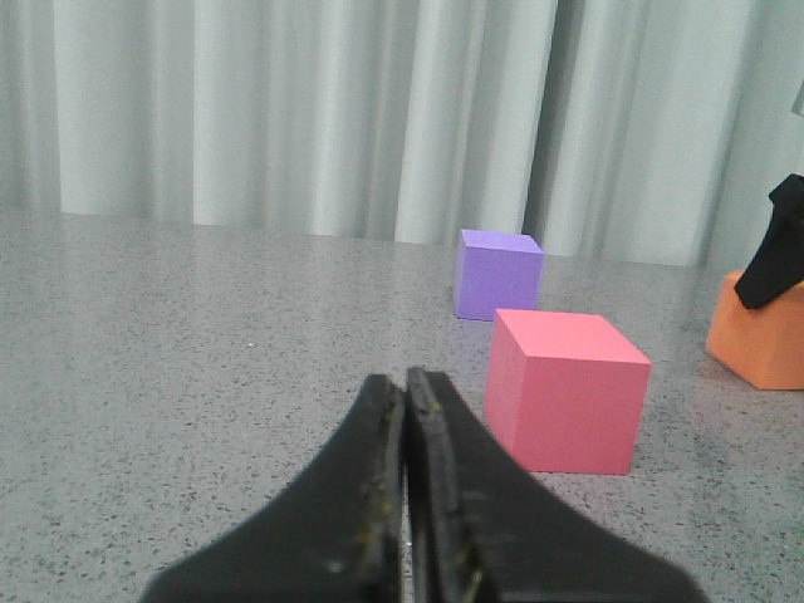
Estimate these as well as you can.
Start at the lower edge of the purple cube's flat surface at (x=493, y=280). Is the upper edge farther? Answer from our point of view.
no

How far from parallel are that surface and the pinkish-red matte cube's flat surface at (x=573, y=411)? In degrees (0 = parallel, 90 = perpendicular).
3 deg

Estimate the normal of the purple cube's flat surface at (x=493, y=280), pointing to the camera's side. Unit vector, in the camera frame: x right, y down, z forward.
(-0.01, 0.35, -0.94)

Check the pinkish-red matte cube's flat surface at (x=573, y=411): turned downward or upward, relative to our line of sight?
down

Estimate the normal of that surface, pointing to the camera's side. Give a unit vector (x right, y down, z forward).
(0.04, 0.36, -0.93)

